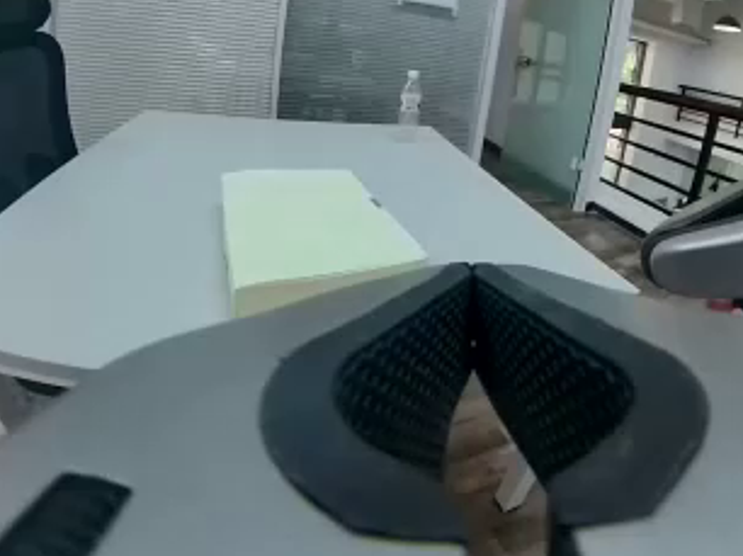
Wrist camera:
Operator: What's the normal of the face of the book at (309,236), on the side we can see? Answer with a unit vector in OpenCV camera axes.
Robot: [0.06, -0.79, -0.61]
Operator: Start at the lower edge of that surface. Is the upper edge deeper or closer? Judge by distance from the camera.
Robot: Deeper.
